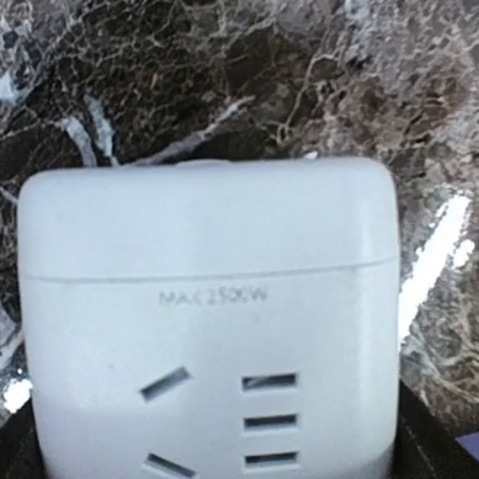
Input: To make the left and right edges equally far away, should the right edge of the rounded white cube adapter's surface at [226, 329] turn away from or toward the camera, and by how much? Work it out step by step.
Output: Normal (right, down, forward): (0.07, 0.11, -0.99)
Result: turn it toward the camera by 3 degrees
